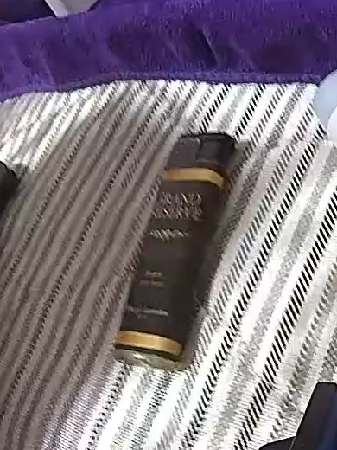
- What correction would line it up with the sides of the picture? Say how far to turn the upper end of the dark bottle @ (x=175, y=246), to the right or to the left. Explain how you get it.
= Ends: upper (x=209, y=128); lower (x=150, y=367)
Result: Turn it 14° left.
